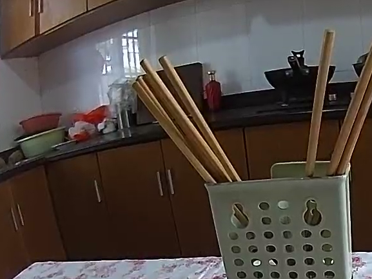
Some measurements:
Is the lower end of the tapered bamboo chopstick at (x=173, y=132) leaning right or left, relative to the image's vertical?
right
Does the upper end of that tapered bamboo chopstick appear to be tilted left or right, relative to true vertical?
left
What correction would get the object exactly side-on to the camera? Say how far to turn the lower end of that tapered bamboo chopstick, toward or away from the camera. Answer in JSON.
{"turn": "toward", "degrees": 9}
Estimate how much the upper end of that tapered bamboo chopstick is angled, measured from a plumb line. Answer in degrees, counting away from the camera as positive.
-7
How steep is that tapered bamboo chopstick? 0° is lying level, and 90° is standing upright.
61 degrees
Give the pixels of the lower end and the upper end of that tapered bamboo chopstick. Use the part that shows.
(x=212, y=185) and (x=135, y=80)
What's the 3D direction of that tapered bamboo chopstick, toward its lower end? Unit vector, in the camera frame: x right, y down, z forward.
(0.60, 0.78, 0.19)
